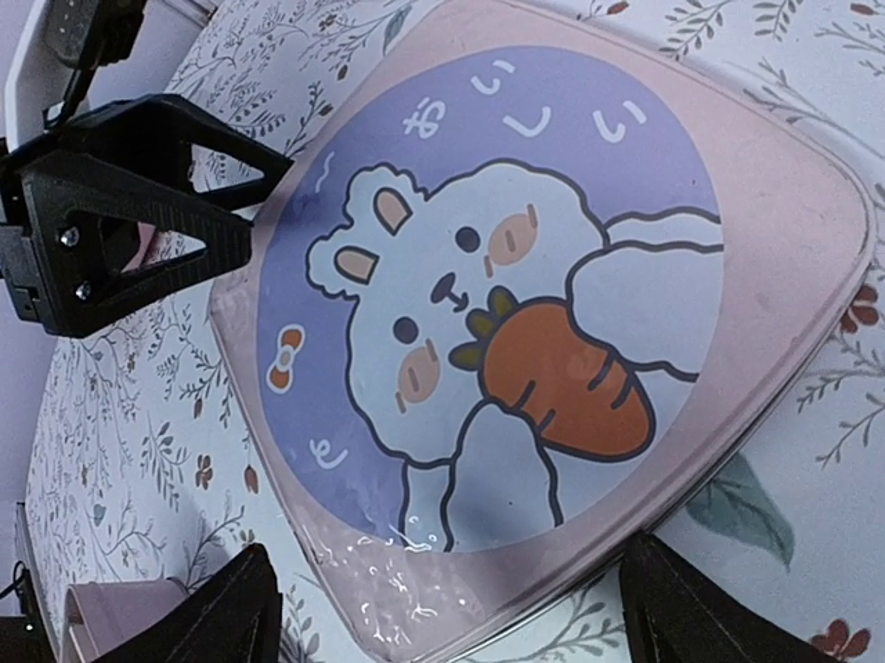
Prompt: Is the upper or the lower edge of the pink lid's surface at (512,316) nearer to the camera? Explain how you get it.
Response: Normal (right, down, forward): (-0.53, -0.22, -0.82)
Result: Lower

